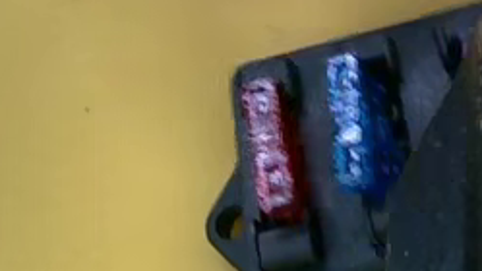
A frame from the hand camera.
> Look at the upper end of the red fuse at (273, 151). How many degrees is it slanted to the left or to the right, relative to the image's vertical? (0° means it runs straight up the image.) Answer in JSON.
{"direction": "left", "degrees": 10}
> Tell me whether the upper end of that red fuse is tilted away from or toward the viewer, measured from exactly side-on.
Away
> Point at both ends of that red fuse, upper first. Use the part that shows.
(260, 78) and (286, 226)
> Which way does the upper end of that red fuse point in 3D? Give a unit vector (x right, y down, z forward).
x=-0.15, y=-0.88, z=0.45
